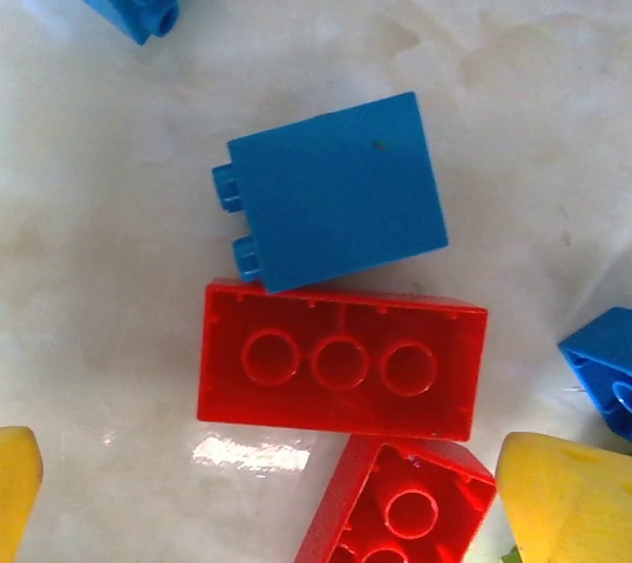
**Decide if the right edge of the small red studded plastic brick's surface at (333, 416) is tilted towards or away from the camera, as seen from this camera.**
Away.

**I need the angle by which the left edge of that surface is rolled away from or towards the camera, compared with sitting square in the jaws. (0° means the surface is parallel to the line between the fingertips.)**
Towards by 1°.

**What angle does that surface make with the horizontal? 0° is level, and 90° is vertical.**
5°.

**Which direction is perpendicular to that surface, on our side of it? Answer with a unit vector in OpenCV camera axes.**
[0.13, 0.02, -0.99]

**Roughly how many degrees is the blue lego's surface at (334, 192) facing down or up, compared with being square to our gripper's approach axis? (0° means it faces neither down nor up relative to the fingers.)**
Up by 19°.

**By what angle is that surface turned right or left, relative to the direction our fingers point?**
Right by 1°.

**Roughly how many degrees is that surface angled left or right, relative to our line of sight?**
Right by 9°.

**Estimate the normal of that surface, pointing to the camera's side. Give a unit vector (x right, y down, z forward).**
[0.11, 0.11, -0.99]

